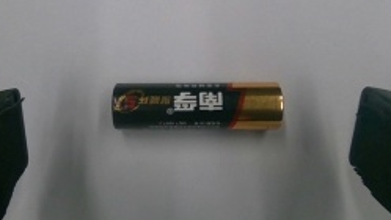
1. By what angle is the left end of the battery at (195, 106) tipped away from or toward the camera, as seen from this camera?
Toward by 4°
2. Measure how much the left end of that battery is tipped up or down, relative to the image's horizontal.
0°
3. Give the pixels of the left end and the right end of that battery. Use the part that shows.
(112, 106) and (283, 106)
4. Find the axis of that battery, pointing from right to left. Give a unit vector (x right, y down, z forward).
(-1.00, 0.00, -0.06)
